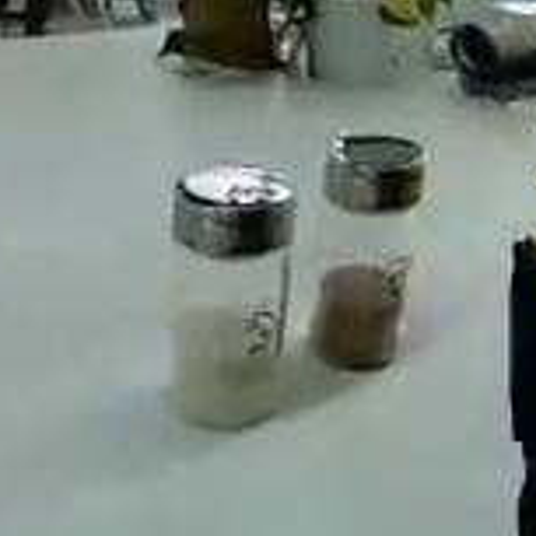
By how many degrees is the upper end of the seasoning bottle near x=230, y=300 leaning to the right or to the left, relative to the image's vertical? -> to the right by 1 deg
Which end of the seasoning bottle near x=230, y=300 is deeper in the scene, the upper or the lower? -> the lower end
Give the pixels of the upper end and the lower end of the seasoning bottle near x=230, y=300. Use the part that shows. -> x=232, y=169 and x=227, y=429
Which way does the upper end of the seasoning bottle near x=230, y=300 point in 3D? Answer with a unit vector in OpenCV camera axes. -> [0.02, -0.90, -0.44]
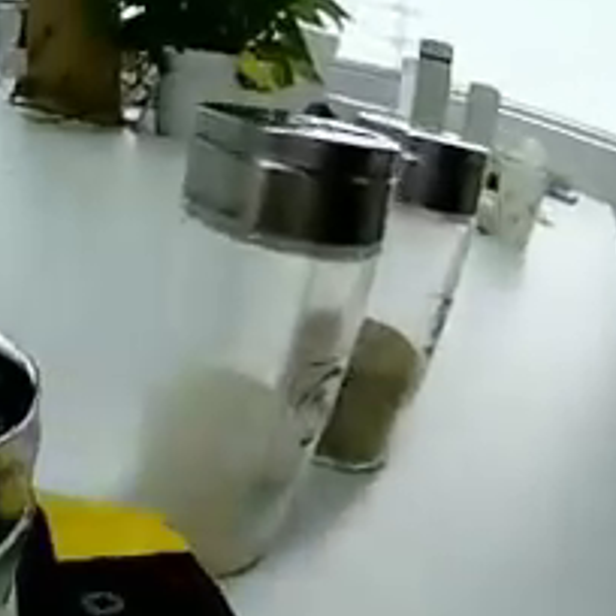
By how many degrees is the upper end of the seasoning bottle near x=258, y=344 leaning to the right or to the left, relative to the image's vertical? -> to the right by 14 deg
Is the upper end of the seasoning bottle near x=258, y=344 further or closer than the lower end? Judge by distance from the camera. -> closer
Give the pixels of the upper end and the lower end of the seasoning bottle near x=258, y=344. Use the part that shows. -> x=297, y=114 and x=186, y=565
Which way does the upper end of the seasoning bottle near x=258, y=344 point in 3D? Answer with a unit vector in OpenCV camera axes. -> [0.22, -0.91, -0.35]
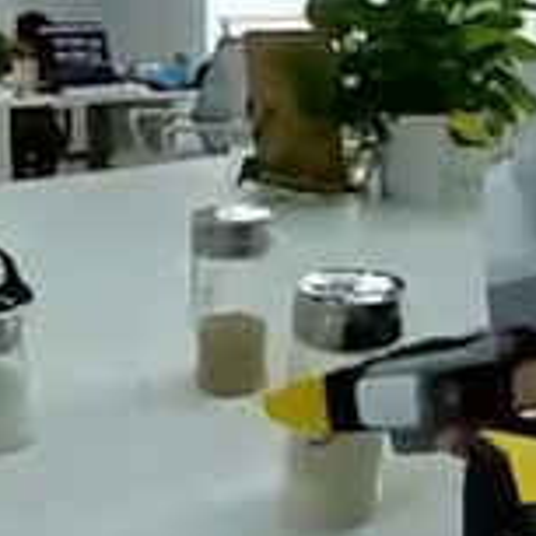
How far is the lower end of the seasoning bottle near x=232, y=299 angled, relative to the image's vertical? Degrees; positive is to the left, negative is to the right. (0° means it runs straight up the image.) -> -1
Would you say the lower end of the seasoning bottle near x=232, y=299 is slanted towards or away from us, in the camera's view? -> away from us
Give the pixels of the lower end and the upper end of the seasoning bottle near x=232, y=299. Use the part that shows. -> x=232, y=394 and x=230, y=204
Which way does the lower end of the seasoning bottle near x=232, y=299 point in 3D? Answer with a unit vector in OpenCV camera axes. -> [0.02, 0.96, 0.29]
